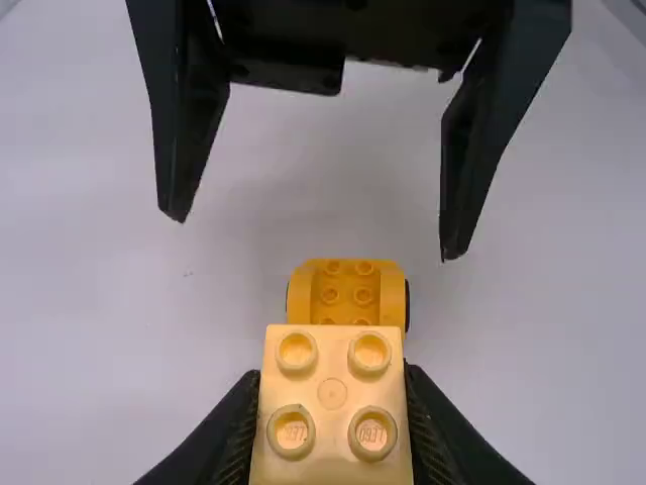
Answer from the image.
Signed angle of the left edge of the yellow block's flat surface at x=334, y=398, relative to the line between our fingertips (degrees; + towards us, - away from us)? 1
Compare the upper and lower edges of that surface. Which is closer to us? the lower edge
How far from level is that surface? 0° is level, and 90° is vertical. 7°
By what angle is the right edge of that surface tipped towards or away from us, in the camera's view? away from us by 1°
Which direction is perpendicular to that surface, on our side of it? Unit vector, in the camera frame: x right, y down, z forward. (0.00, -0.55, -0.84)
